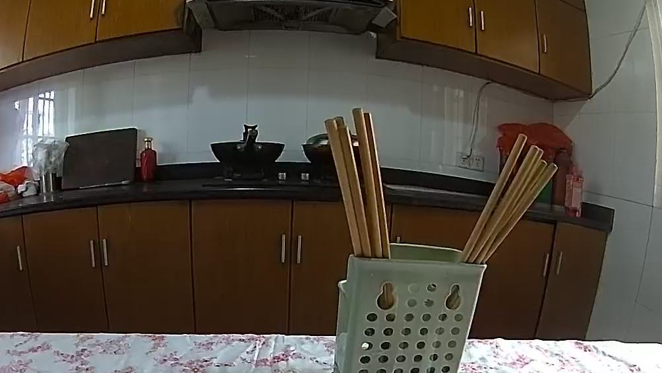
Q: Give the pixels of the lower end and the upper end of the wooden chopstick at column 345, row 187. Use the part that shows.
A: column 358, row 256 and column 329, row 118
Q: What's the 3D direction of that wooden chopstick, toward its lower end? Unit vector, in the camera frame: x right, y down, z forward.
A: [0.19, 0.87, 0.46]
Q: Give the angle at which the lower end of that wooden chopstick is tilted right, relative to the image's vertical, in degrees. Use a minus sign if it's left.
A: 12
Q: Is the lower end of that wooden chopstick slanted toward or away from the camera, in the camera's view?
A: away from the camera
